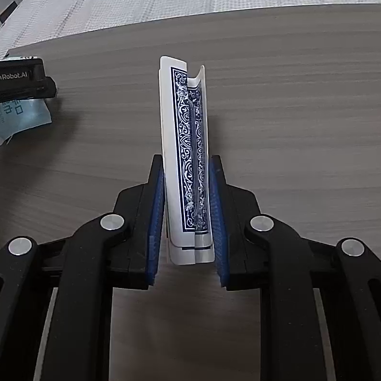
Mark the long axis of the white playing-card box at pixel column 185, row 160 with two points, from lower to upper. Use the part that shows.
column 190, row 265 and column 180, row 54
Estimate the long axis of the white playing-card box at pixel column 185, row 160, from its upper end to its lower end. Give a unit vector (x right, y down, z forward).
x=0.05, y=1.00, z=-0.06
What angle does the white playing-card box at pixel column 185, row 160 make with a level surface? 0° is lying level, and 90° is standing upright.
18°
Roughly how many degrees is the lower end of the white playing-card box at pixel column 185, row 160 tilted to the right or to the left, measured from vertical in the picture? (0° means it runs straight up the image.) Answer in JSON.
{"direction": "right", "degrees": 3}
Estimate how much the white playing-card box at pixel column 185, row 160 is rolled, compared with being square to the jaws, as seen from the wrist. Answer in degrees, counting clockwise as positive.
-3
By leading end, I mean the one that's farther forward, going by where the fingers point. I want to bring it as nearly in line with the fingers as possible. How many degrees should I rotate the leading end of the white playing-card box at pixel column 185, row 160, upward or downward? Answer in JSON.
{"turn": "down", "degrees": 54}
